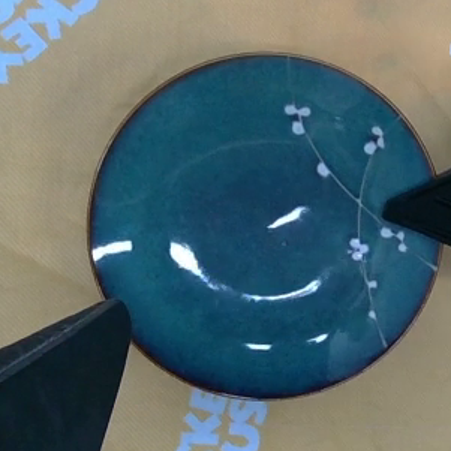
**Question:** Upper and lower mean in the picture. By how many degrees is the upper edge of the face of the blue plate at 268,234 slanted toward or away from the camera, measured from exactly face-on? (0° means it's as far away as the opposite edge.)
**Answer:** toward by 2°

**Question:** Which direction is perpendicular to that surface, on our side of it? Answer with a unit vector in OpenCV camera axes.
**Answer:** x=0.05, y=0.02, z=-1.00

